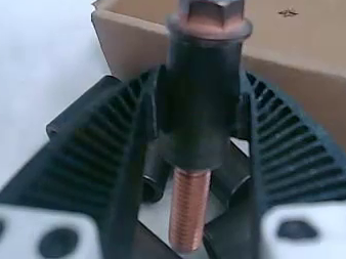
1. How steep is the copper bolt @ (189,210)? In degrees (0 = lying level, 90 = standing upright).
77 degrees.
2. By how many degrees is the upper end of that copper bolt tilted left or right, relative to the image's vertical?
6 degrees right.
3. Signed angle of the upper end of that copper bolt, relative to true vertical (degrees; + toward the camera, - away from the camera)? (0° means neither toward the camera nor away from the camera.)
-5
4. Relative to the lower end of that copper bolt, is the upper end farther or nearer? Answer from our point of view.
Nearer.
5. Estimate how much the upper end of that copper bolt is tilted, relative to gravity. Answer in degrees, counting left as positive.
-12
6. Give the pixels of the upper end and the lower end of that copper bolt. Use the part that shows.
(193,169) and (184,253)
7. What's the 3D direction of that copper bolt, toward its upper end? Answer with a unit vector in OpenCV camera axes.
(0.05, -0.75, -0.66)
